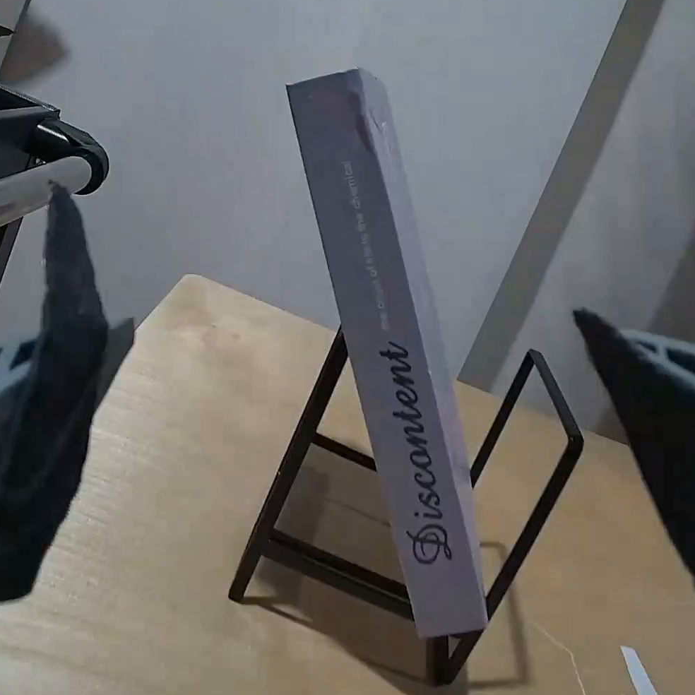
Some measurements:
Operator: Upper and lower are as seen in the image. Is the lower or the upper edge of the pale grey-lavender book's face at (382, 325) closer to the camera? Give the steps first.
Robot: Normal (right, down, forward): [-0.08, 0.35, -0.93]
Result: The upper edge
